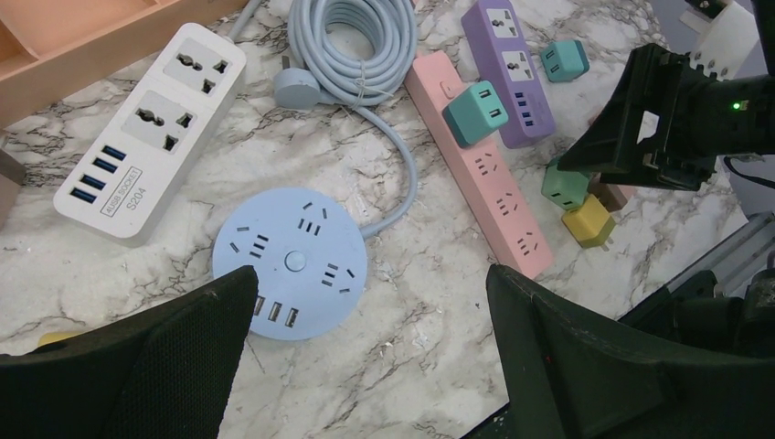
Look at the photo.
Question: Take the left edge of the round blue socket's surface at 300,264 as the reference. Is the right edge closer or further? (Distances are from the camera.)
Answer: further

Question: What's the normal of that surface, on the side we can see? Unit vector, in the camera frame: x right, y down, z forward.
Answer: [0.40, -0.22, -0.89]

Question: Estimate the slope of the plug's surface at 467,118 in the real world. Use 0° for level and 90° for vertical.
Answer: 89°

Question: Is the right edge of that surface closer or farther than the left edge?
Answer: closer

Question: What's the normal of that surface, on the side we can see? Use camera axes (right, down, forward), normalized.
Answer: [-0.78, 0.40, -0.47]

